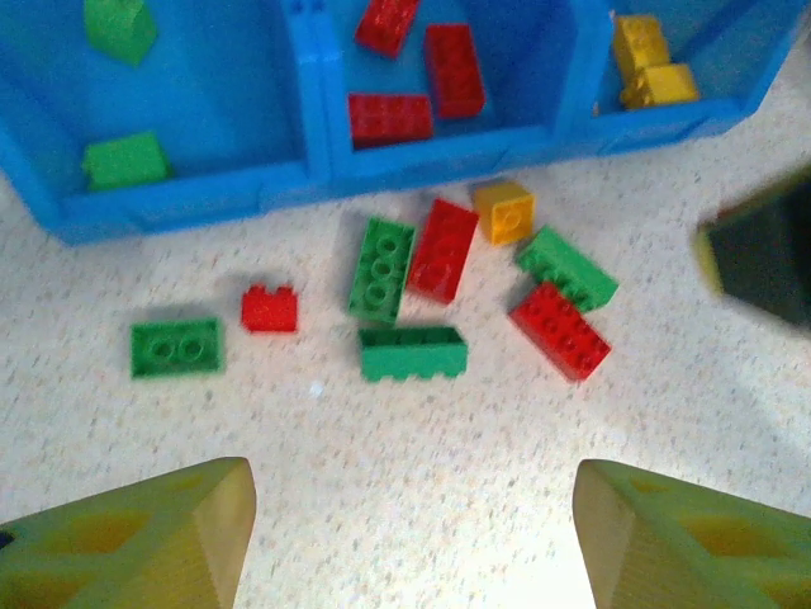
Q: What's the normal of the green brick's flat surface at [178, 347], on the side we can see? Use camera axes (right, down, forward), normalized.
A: [0.19, -0.09, -0.98]
